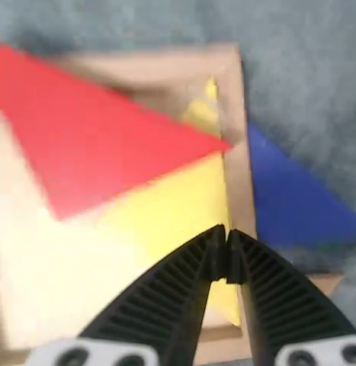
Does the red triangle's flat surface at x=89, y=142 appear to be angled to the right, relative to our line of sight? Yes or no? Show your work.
Normal (right, down, forward): (-0.15, 0.14, -0.98)
Result: no
